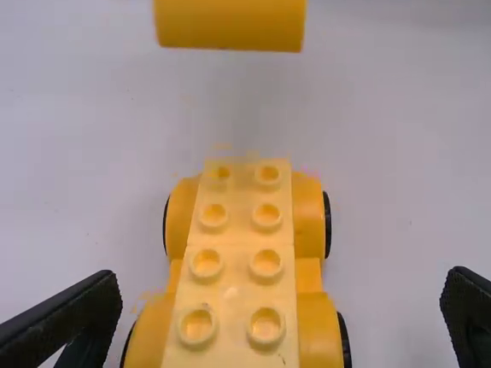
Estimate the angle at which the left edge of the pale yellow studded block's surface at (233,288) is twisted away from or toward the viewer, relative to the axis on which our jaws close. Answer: 2 degrees toward the viewer
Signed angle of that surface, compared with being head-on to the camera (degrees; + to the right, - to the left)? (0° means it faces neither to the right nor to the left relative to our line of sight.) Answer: -5
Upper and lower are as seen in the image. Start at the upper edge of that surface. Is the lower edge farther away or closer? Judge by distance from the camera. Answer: Closer
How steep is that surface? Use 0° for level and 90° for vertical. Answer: 1 degree
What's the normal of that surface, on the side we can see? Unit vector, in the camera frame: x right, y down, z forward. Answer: [-0.05, -0.67, -0.74]
